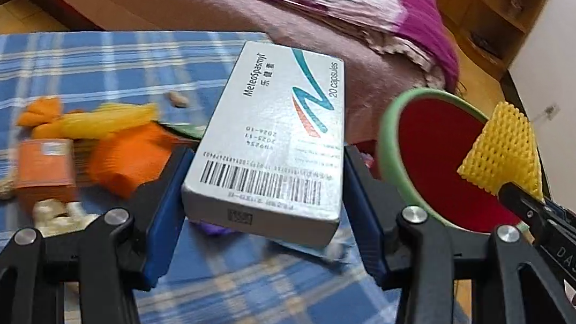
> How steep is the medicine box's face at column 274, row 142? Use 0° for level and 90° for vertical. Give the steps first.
Normal (right, down, forward): (0.20, -0.57, -0.80)
Up: (0.30, -0.62, -0.73)
Result: 8°
